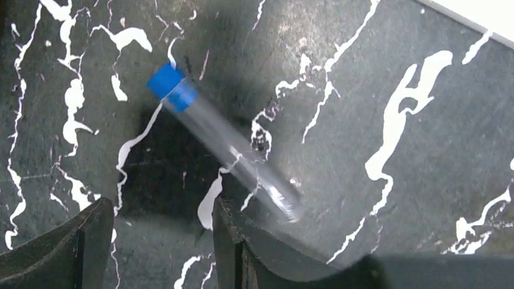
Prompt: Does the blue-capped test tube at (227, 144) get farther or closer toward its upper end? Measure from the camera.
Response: closer

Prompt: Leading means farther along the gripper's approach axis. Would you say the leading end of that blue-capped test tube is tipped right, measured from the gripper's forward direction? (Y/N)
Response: N

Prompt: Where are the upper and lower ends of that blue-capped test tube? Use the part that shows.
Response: (157, 71) and (299, 219)

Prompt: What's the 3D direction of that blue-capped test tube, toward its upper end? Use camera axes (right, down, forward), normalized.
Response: x=-0.65, y=-0.70, z=-0.29

